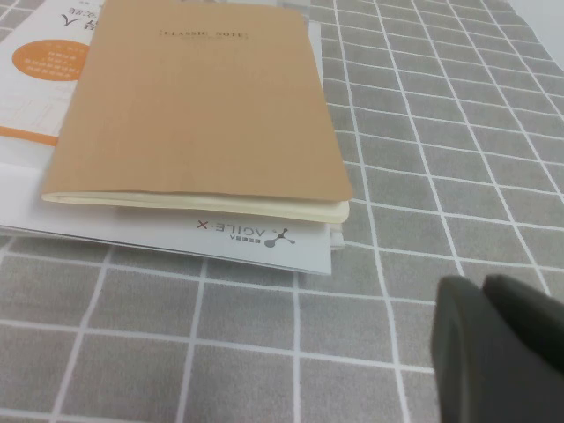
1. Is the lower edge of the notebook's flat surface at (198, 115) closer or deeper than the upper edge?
closer
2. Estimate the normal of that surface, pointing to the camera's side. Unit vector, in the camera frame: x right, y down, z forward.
x=0.13, y=-0.72, z=-0.69
